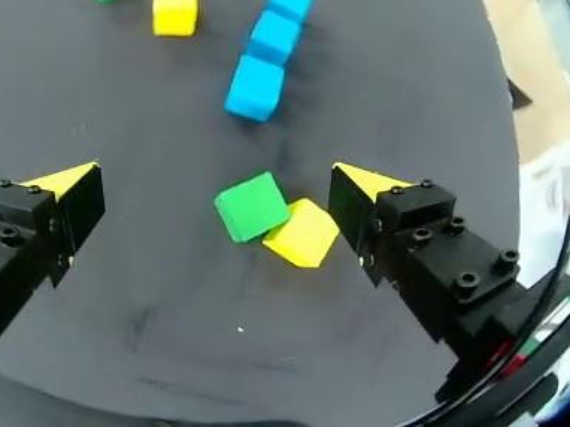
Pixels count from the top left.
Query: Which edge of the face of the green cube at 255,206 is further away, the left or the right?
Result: Right.
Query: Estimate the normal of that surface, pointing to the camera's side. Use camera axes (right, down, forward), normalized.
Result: x=0.31, y=-0.11, z=-0.94
